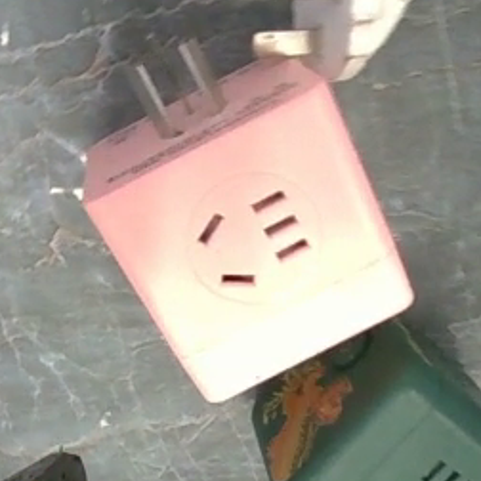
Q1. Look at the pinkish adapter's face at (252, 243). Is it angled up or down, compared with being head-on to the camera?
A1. down

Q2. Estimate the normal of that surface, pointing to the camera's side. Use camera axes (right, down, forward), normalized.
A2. x=0.13, y=0.31, z=-0.94

